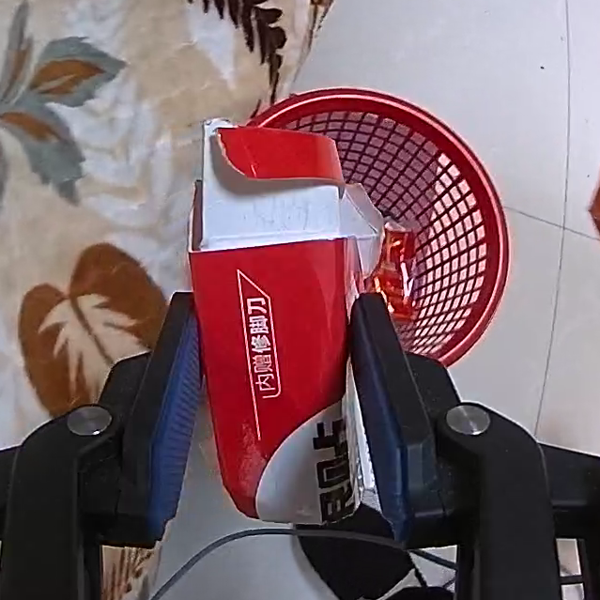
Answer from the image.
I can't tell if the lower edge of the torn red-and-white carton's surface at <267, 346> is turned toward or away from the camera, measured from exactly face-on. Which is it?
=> away
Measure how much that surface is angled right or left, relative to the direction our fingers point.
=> 0 degrees
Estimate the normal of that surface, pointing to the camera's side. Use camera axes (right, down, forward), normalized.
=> [0.04, 0.11, -0.99]
